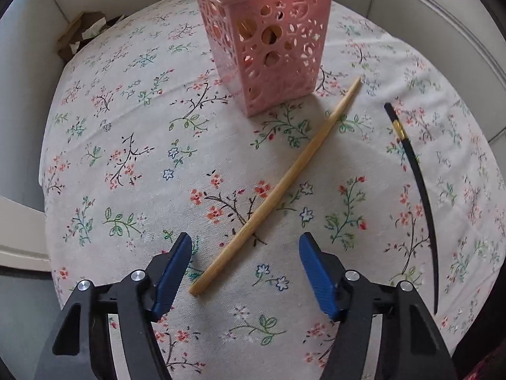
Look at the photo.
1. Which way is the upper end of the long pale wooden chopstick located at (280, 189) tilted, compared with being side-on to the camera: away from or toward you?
Away.
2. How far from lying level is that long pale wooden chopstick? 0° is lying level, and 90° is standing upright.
0°.
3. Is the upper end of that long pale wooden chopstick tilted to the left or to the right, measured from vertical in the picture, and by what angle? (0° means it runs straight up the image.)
Right by 38°.
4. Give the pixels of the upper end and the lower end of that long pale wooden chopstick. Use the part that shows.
(361, 78) and (191, 294)
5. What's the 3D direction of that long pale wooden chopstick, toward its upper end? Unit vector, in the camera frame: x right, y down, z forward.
x=0.63, y=-0.75, z=0.20
